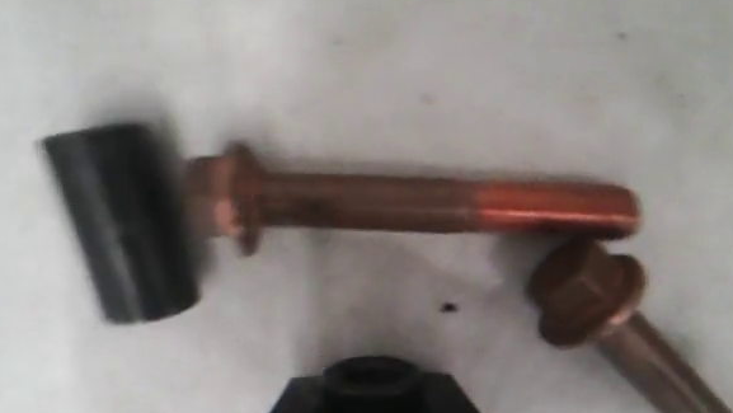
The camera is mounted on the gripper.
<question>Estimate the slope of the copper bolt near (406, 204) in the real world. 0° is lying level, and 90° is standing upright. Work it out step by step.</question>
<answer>Ends: right (639, 210); left (188, 198)
Axis, left to right (right, down, forward): [1.00, 0.03, -0.02]
Up: [-0.03, 0.15, -0.99]
Result: 0 degrees</answer>
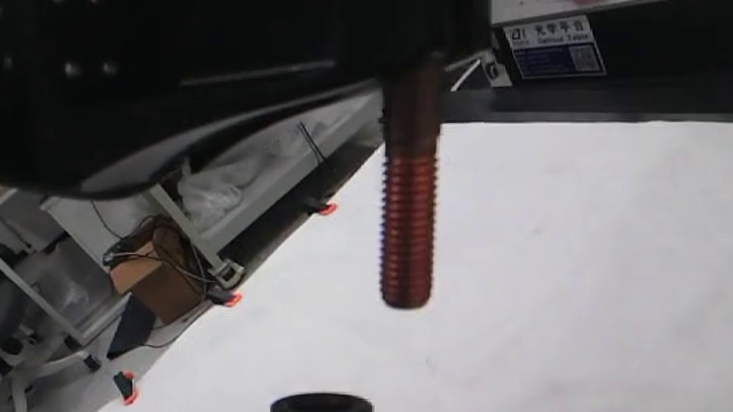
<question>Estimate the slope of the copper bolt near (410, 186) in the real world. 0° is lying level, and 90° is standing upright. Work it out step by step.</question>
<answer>Ends: lower (407, 308); upper (414, 55)
Axis, upper to lower (right, down, forward): [0.00, 0.98, 0.18]
Up: [-0.49, -0.76, -0.41]
Result: 56 degrees</answer>
